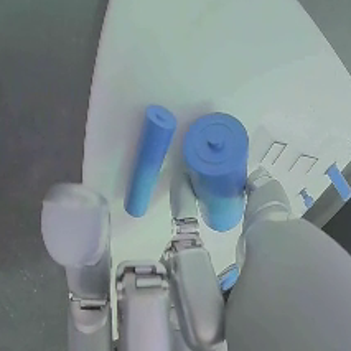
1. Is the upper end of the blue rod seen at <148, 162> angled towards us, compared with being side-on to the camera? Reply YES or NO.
YES
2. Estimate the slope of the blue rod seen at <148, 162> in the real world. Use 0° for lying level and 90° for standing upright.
1 deg
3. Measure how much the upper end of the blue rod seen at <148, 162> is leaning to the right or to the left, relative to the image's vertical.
to the right by 17 deg
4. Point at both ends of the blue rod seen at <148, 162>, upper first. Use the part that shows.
<166, 109> and <132, 216>
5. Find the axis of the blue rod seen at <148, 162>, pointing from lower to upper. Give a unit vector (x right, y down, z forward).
[0.36, -0.72, -0.59]
